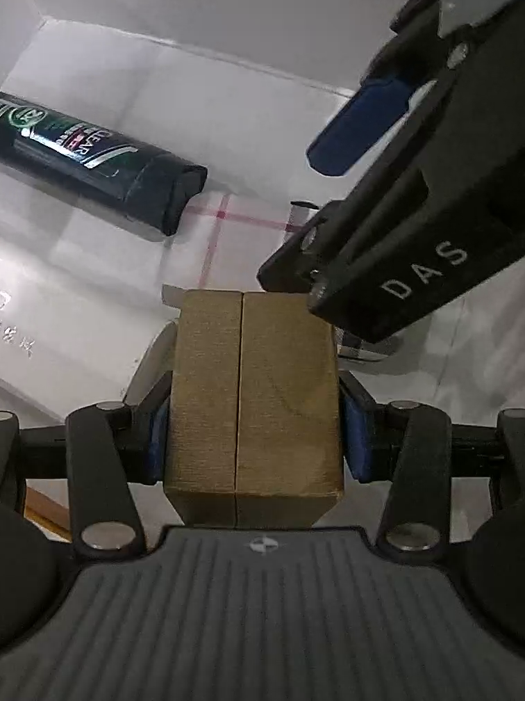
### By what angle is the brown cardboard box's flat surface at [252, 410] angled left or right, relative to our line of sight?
0°.

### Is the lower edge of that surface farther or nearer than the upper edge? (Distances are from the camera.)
Nearer.

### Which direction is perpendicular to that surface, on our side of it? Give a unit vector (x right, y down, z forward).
(0.01, -0.41, -0.91)

